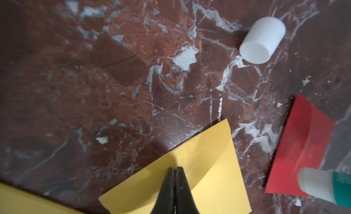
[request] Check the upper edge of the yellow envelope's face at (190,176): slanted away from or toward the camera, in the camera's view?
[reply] toward
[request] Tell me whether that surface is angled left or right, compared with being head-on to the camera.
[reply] right
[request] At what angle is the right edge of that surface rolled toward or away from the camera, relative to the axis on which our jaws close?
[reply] 19 degrees away
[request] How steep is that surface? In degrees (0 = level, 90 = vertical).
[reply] 1 degree
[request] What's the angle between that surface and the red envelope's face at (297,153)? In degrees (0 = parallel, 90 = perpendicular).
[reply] 3 degrees
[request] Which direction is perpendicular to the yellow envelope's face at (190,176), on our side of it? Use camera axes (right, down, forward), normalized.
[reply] [0.34, 0.13, -0.93]
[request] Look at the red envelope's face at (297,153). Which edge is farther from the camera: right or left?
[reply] right
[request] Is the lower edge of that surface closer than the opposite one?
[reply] no
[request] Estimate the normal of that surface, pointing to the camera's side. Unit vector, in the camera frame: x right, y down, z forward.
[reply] [0.37, 0.16, -0.92]
